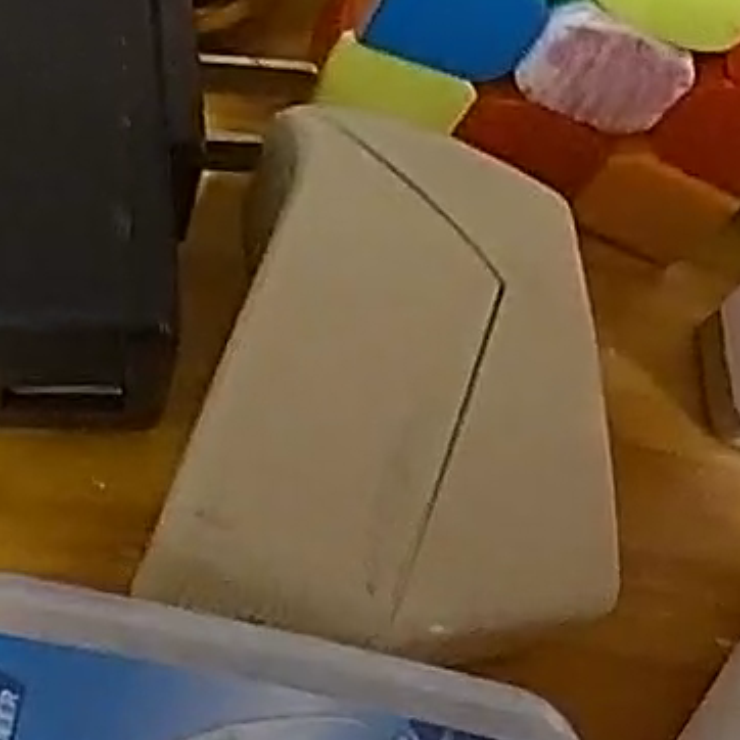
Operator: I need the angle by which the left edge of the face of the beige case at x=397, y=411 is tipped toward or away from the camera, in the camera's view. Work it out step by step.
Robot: Normal (right, down, forward): (0.33, -0.42, -0.85)
Result: 22 degrees toward the camera
